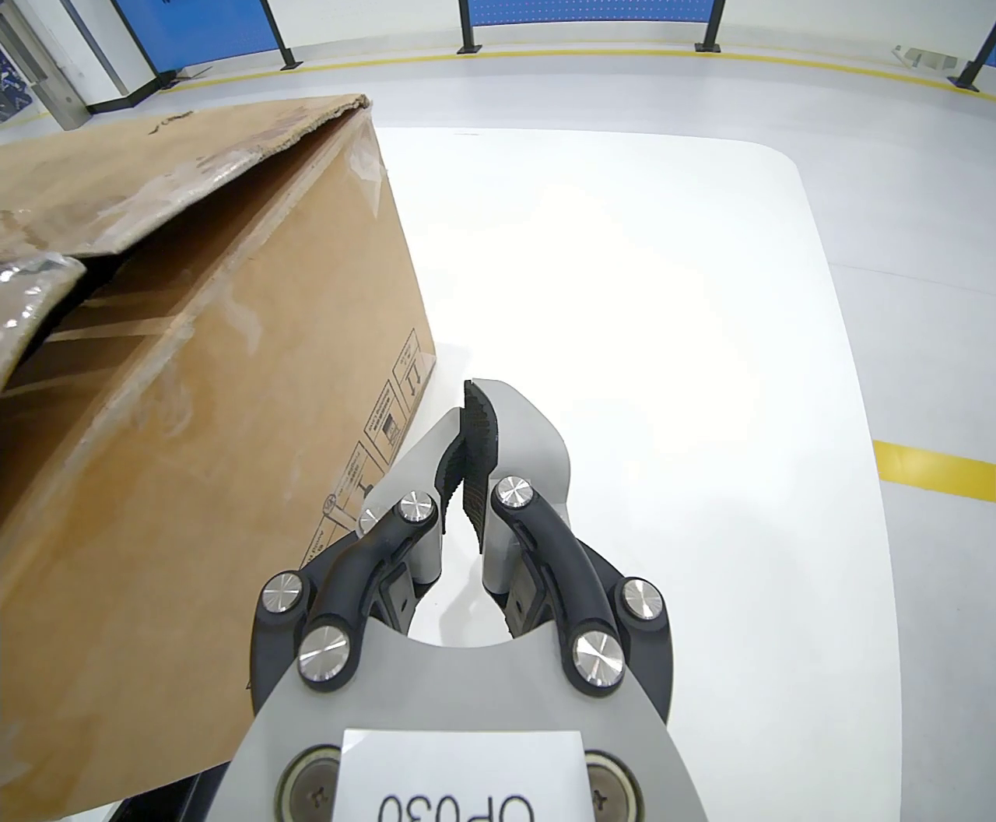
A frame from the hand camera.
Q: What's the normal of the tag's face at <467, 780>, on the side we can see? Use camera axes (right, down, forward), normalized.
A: x=0.04, y=-0.83, z=-0.55
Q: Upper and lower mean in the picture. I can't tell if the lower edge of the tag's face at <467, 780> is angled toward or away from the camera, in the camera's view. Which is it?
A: toward
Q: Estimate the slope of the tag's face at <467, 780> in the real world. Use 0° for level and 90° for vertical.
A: 27°
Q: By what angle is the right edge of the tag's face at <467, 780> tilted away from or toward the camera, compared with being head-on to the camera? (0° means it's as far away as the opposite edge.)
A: 0°
